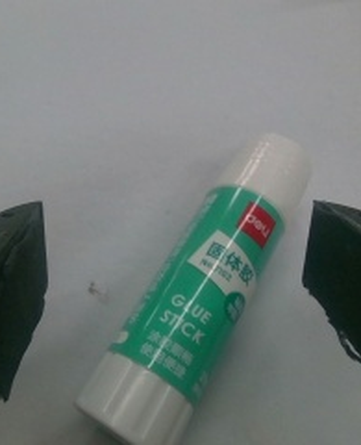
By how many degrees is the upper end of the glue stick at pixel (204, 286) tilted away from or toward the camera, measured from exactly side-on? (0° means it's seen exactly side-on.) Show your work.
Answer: Ends: upper (286, 139); lower (118, 438)
Axis, lower to upper (right, down, forward): (0.48, -0.76, 0.44)
Result: away by 24°
